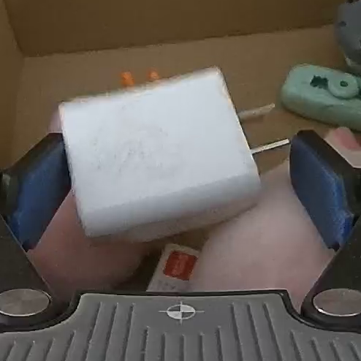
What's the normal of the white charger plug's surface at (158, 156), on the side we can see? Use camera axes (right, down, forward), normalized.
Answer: [0.01, -0.36, -0.93]
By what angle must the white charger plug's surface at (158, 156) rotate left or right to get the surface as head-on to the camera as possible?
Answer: turn it right by 2 degrees
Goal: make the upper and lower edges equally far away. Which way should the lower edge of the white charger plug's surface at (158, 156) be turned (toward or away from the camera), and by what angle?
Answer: turn it away from the camera by 23 degrees
